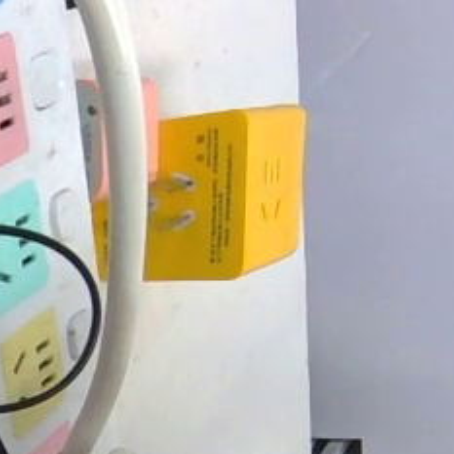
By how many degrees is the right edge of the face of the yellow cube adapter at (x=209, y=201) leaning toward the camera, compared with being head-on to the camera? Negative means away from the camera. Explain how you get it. Normal (right, down, forward): (-0.15, 0.14, -0.98)
Result: 10
